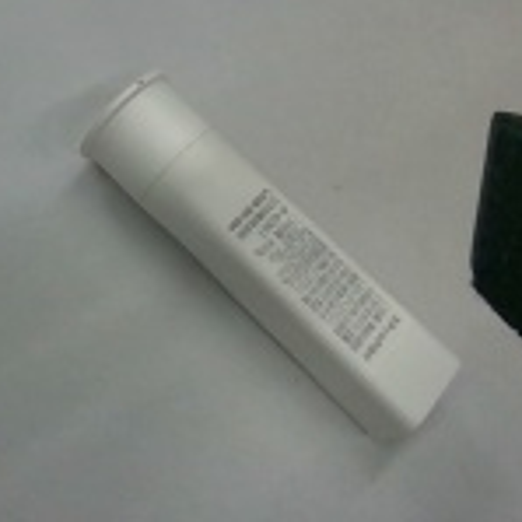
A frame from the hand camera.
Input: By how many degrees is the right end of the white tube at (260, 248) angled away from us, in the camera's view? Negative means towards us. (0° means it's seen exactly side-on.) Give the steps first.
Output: Ends: right (426, 413); left (113, 103)
Axis, left to right (right, down, forward): [0.71, 0.70, 0.04]
Result: 2
